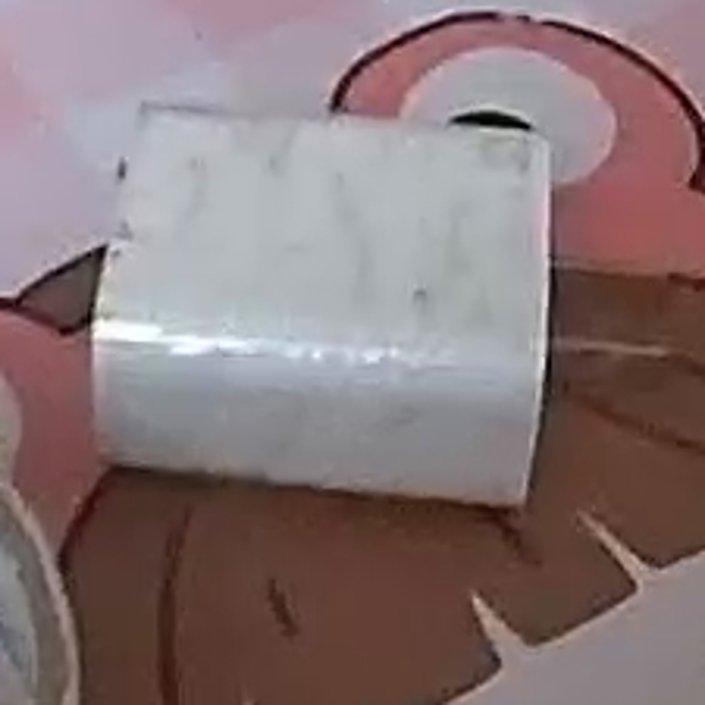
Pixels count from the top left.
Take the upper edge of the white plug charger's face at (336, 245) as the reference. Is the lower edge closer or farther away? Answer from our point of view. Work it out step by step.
Normal (right, down, forward): [0.04, -0.65, -0.76]
Result: Closer
